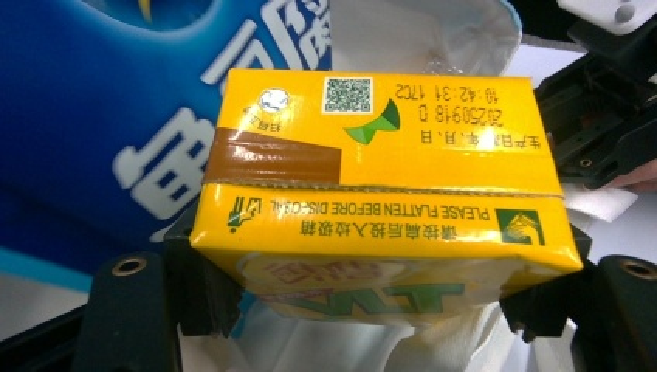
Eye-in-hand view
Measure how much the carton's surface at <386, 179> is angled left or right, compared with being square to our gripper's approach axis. Left by 2°
